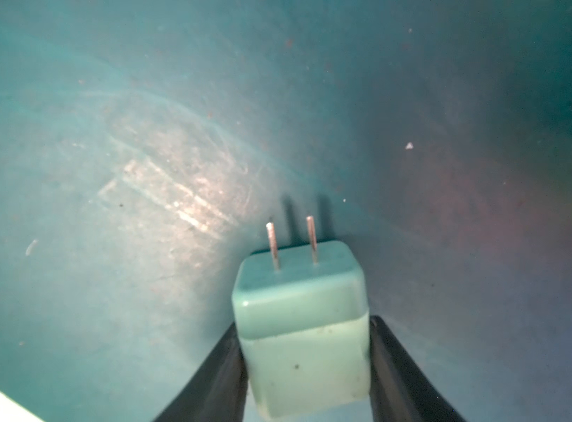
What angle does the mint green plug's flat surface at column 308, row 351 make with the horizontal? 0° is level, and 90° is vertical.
3 degrees.
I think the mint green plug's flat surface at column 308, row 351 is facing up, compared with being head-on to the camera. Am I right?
Nope.
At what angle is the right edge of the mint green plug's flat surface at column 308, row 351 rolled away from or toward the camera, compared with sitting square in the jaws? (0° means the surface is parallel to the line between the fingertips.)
5 degrees away.
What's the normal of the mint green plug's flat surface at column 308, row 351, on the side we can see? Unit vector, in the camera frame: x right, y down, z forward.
(0.03, 0.17, -0.99)
